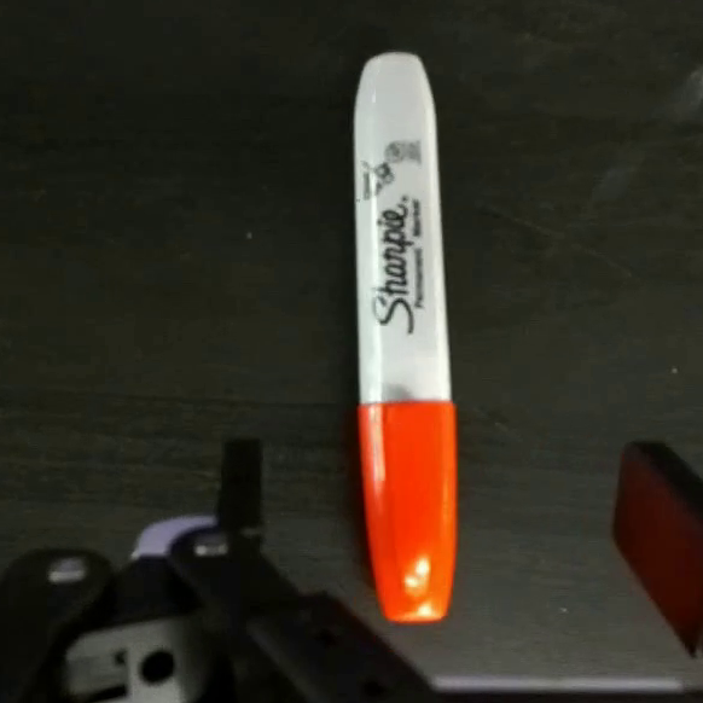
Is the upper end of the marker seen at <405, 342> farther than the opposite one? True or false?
True

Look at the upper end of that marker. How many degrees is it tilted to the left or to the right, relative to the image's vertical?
To the left by 2°

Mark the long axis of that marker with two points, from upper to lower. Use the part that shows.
<395, 52> and <415, 621>

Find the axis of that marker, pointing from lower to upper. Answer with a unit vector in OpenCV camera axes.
x=-0.03, y=-0.98, z=0.17

